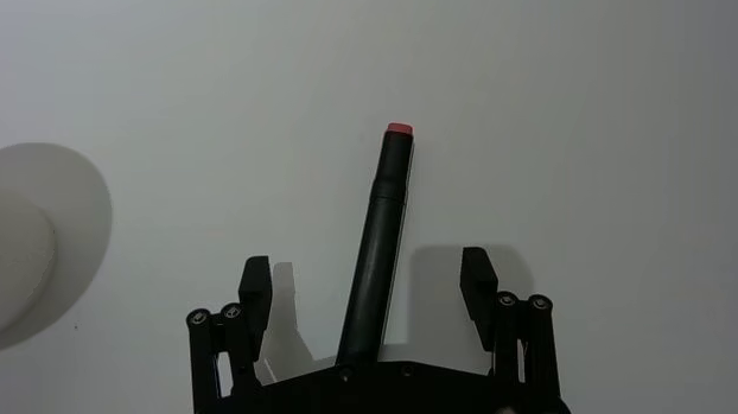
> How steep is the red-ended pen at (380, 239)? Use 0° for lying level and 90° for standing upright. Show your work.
Ends: upper (399, 123); lower (358, 368)
Axis, lower to upper (right, down, forward): [0.18, -0.94, 0.28]
Up: [0.02, -0.26, -0.97]
Result: 2 degrees
